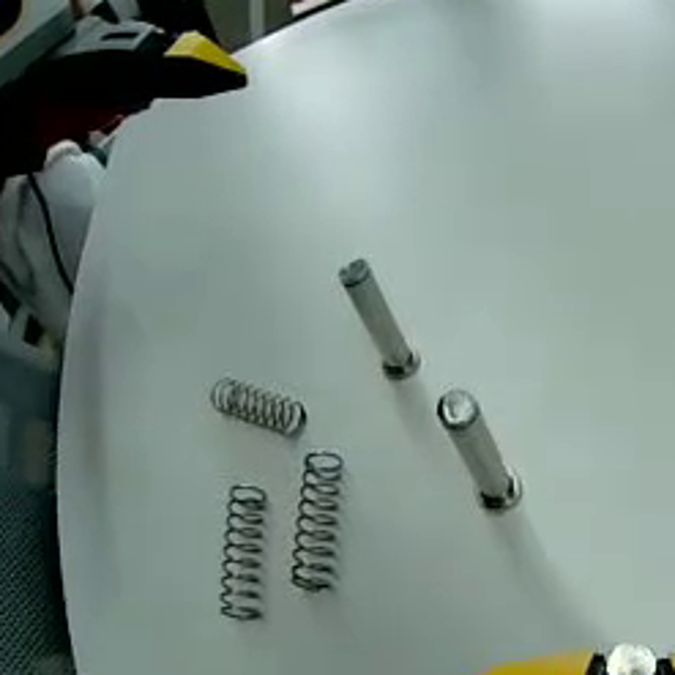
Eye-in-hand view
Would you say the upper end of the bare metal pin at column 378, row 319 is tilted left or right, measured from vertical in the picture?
Left
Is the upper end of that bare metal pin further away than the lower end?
Nope
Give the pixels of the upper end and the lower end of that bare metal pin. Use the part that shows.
column 350, row 263 and column 408, row 375
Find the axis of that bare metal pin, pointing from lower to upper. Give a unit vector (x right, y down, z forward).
[-0.40, -0.61, -0.69]
